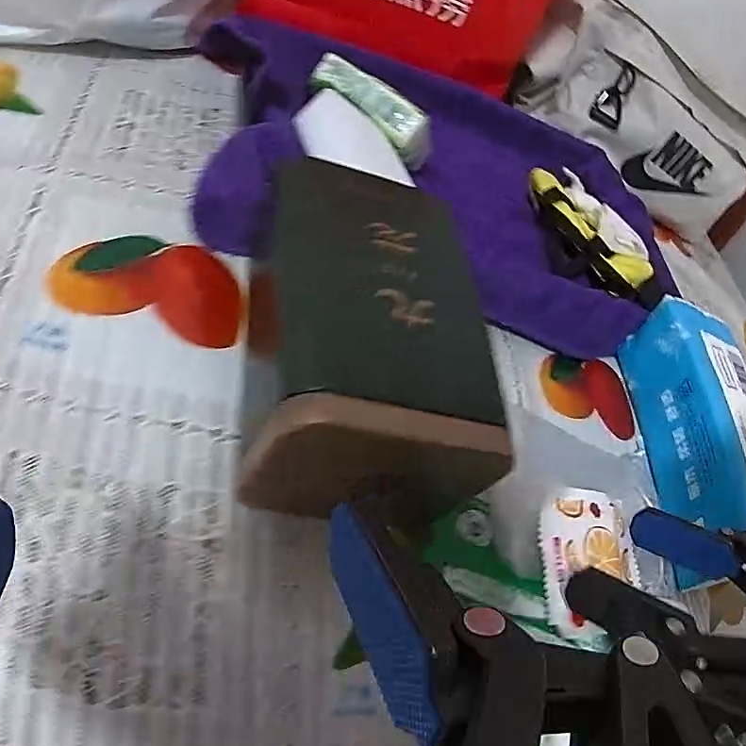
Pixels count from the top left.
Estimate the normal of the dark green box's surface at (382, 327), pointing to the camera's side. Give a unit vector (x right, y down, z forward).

(0.43, -0.52, -0.74)

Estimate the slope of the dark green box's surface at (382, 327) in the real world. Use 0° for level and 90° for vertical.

2 degrees.

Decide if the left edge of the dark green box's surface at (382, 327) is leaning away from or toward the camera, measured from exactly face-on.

Toward the camera.

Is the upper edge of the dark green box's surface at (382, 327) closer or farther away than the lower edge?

Farther away.

